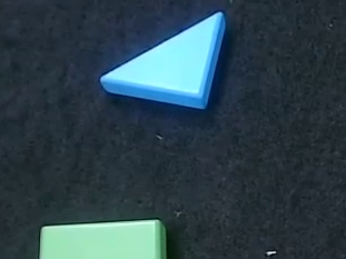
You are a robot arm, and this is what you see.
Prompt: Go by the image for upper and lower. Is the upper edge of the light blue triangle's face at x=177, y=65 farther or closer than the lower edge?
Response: Farther

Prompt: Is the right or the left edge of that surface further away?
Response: Left

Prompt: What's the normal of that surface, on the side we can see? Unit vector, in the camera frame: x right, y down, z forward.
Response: (-0.20, -0.50, -0.84)

